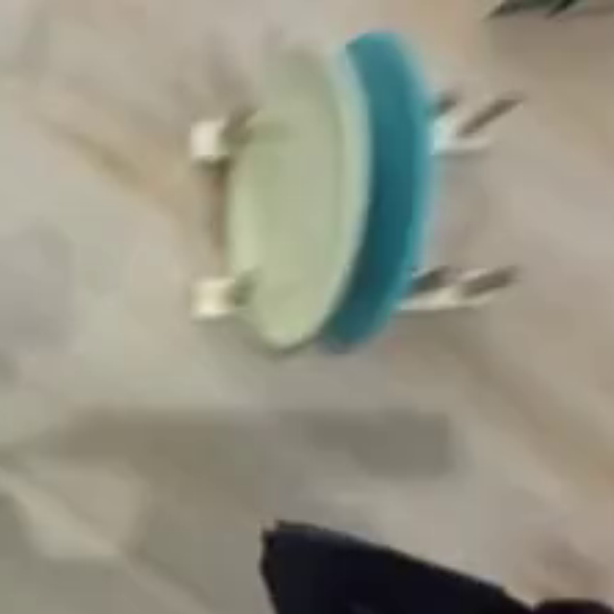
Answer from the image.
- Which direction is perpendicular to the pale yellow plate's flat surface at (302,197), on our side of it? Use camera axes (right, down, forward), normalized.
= x=-0.94, y=-0.01, z=-0.34
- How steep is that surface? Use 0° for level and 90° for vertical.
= 85 degrees
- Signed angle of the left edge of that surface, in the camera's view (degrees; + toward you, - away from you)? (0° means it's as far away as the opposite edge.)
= -71
